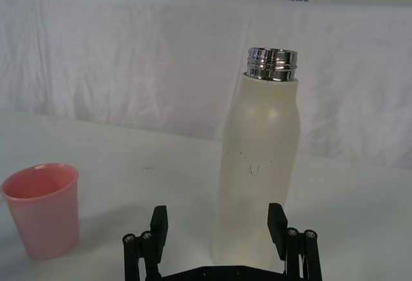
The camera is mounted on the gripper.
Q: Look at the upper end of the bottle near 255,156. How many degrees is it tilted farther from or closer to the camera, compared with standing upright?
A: 4° farther
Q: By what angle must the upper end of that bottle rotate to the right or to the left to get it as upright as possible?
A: Turn it 2° left
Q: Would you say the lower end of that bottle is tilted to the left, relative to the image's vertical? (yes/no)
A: Yes
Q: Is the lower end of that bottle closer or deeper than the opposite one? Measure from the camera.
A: Deeper
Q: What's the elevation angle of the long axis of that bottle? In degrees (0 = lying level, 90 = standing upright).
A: 85°
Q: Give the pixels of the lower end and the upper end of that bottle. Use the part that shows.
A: 234,269 and 275,48
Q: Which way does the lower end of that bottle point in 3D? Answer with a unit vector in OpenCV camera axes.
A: [-0.11, 0.93, 0.34]
